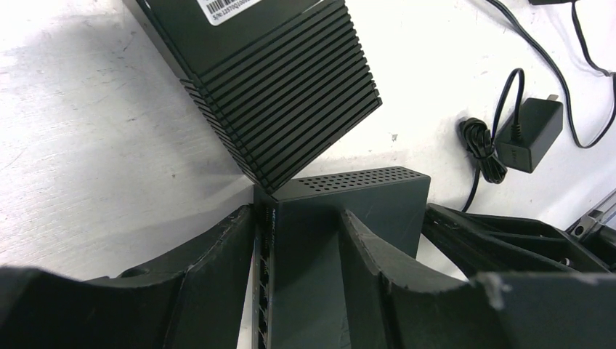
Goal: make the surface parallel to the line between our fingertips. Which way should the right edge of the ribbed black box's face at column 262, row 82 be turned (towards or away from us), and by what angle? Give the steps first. Normal (right, down, forward): x=0.52, y=0.25, z=-0.82
Line between the fingertips: x=1.00, y=0.01, z=-0.01
Result: turn it towards us by 32 degrees
